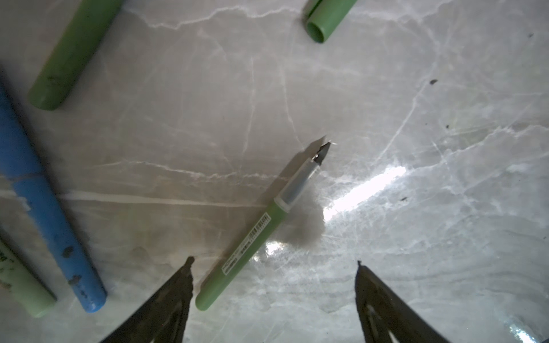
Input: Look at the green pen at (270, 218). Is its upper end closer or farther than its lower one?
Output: Closer.
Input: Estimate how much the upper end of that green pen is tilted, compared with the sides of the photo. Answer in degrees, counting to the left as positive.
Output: -38
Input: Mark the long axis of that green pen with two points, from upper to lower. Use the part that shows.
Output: (330, 143) and (198, 309)
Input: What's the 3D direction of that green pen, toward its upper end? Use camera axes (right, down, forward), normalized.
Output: x=0.63, y=-0.77, z=-0.10
